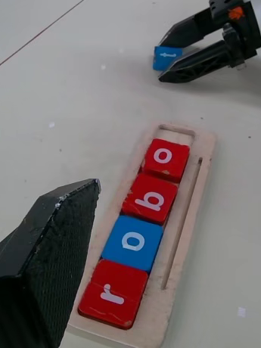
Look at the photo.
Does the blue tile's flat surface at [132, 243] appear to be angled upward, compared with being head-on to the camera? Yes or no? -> Yes
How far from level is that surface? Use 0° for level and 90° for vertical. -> 1 degree
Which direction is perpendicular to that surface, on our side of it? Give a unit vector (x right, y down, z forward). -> (-0.06, -0.61, -0.79)
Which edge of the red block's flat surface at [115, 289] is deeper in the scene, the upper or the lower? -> The upper edge
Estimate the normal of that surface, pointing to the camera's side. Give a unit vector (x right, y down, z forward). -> (-0.06, -0.59, -0.81)
